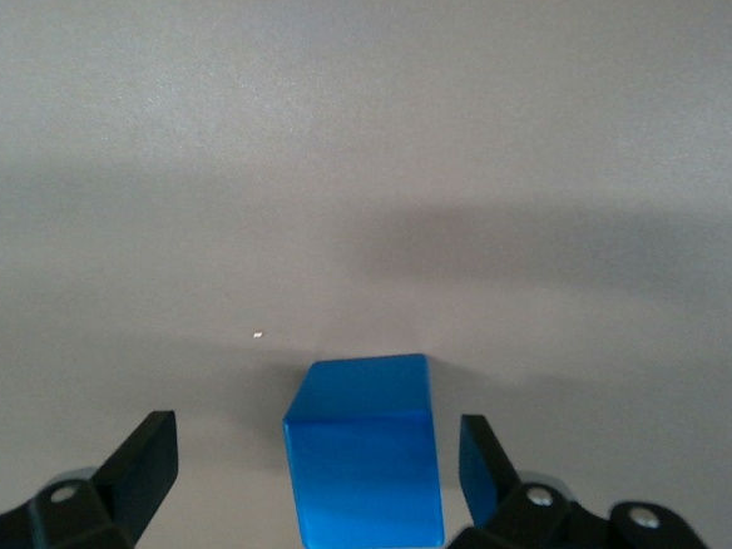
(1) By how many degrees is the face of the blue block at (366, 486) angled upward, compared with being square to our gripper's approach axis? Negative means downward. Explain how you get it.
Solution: Normal (right, down, forward): [-0.06, 0.17, -0.98]
Fingers: [-0.03, -0.17, 0.99]
Result: 0
